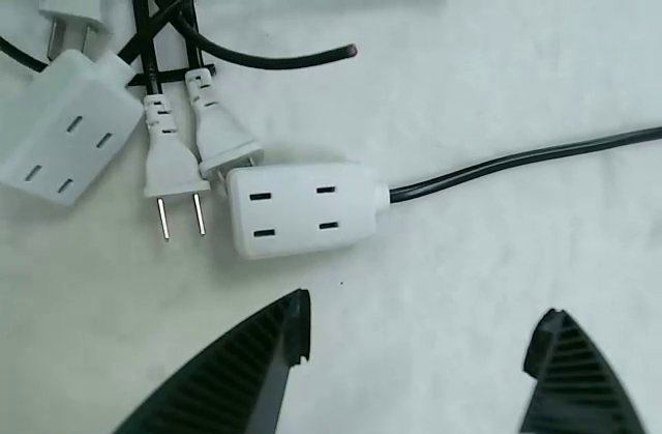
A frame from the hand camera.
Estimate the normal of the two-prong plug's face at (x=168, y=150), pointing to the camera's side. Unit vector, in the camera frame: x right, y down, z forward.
x=0.11, y=-0.12, z=-0.99
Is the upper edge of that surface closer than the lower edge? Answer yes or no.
no
